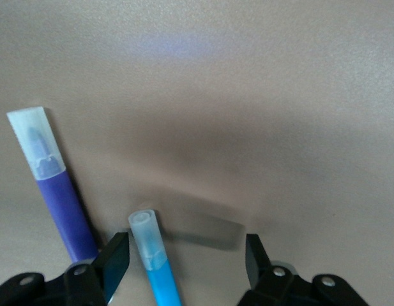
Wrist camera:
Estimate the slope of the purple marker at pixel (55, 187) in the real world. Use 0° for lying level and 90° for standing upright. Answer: 3°
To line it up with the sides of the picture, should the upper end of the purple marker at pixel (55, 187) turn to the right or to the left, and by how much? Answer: Turn it to the right by 22°
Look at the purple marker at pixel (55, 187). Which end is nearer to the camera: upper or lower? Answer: The upper end
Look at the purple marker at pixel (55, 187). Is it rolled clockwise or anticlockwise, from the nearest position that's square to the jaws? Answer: Anticlockwise
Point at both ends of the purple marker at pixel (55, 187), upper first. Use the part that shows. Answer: (23, 109) and (86, 261)
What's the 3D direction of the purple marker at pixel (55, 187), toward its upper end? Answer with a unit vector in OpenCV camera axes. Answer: (-0.20, -0.94, -0.28)
